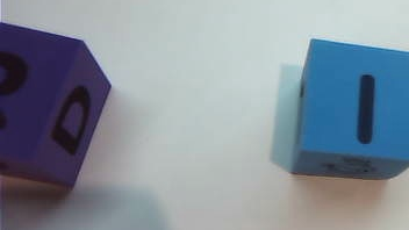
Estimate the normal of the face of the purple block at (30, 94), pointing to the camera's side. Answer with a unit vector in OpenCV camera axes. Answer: x=-0.06, y=-0.30, z=-0.95
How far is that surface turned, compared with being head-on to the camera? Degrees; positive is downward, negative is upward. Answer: -21
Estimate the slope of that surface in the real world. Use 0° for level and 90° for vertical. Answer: 1°
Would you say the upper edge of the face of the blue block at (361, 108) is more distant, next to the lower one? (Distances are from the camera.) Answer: yes
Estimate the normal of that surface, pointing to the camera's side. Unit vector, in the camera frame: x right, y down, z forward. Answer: x=-0.07, y=-0.30, z=-0.95
